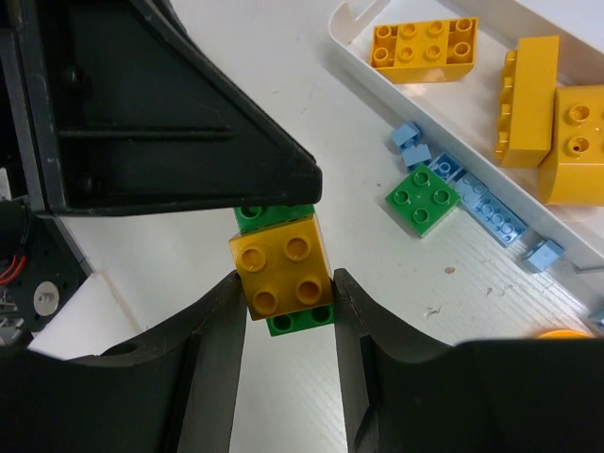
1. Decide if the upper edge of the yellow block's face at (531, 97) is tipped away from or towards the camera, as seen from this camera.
away from the camera
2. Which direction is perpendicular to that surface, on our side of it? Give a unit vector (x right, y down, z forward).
(-0.36, -0.16, -0.92)
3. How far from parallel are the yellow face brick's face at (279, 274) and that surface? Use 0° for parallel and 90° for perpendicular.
27°
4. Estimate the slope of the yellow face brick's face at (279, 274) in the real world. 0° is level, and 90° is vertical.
25°
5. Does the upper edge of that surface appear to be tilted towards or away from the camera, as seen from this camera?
towards the camera
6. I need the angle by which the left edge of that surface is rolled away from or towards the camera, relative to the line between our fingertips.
1° away from the camera
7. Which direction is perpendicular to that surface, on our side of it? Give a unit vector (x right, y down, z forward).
(-0.04, 0.17, -0.99)
